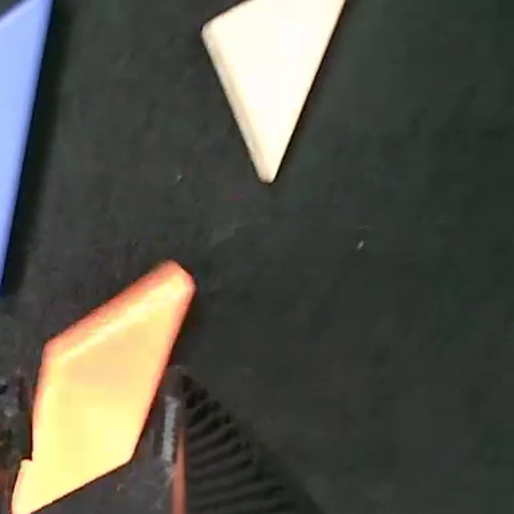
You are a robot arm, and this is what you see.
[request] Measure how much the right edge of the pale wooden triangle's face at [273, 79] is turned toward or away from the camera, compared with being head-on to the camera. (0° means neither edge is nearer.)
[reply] Away by 14 deg
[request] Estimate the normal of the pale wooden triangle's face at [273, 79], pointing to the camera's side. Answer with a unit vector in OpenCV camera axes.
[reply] x=0.23, y=0.14, z=-0.96
